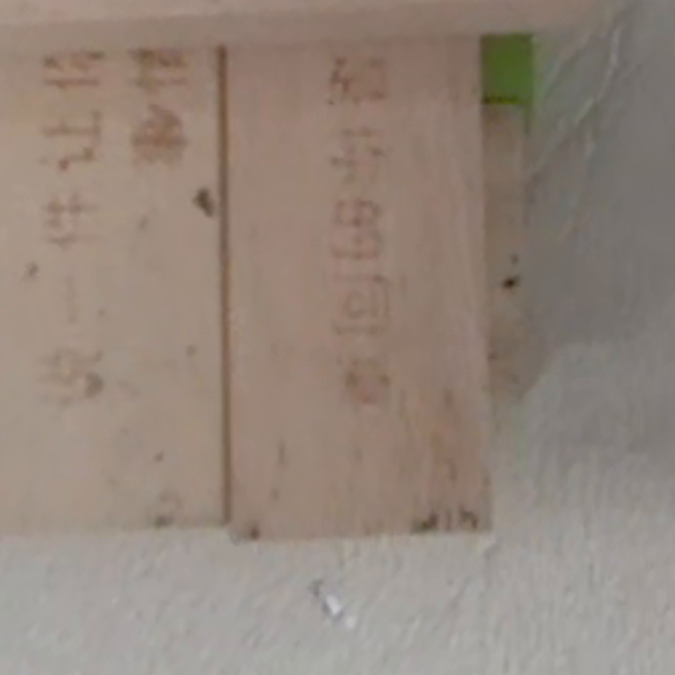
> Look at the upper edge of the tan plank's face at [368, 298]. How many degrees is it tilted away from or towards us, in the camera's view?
4° away.
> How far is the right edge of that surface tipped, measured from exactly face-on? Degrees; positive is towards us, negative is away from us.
4
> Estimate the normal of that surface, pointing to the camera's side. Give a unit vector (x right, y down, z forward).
[-0.09, -0.05, -1.00]
